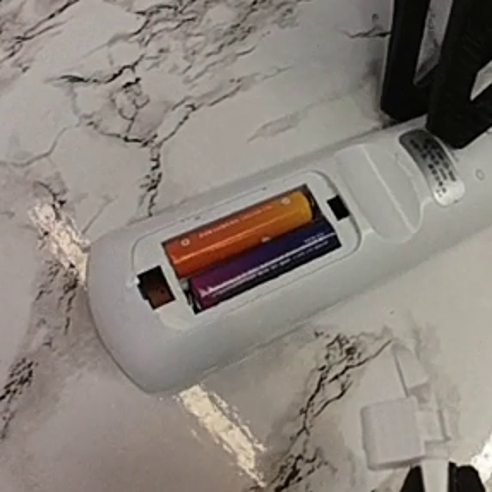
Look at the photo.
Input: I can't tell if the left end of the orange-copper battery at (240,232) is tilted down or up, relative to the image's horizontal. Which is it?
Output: Down.
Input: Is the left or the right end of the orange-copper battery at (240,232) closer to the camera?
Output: Left.
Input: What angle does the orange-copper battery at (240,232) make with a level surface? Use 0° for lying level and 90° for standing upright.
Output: 3 degrees.
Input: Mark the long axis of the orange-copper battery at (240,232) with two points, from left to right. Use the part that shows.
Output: (170,263) and (310,202)
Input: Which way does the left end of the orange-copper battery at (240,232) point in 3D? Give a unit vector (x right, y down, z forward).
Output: [-0.90, 0.40, -0.18]
